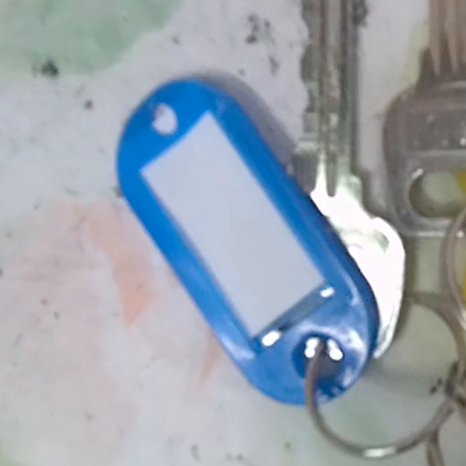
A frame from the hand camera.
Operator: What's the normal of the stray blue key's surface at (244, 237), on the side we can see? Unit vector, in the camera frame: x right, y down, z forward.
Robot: (-0.35, 0.07, -0.93)
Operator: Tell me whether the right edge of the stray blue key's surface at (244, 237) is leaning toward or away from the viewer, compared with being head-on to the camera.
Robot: Toward.
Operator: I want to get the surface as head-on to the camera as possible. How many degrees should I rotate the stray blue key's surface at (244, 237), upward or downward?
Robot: Turn it up by 5 degrees.
